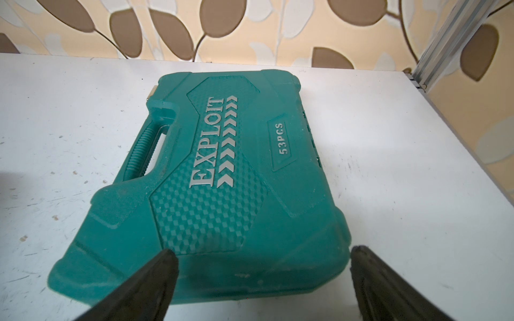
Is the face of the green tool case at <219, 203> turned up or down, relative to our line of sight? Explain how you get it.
Normal (right, down, forward): x=-0.03, y=-0.63, z=-0.77
Result: up
